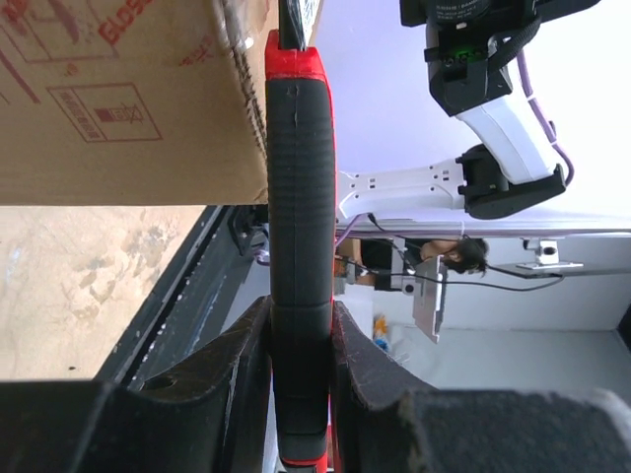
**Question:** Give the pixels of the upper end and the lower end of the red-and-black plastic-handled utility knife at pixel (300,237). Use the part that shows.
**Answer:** (298,0) and (302,472)

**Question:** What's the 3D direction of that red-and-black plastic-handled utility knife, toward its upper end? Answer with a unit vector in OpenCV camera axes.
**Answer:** (0.00, -0.96, -0.28)

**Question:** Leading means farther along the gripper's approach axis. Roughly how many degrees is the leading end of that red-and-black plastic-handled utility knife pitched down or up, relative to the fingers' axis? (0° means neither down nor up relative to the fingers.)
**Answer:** 58° up

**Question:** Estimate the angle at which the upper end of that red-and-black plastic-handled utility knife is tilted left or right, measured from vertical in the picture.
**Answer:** 0°

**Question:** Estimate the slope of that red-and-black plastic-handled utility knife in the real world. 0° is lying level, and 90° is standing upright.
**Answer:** 3°

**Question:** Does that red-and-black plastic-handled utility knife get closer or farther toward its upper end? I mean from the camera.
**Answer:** closer

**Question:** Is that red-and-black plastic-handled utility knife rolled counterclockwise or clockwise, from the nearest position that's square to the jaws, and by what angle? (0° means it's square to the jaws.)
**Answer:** 0°

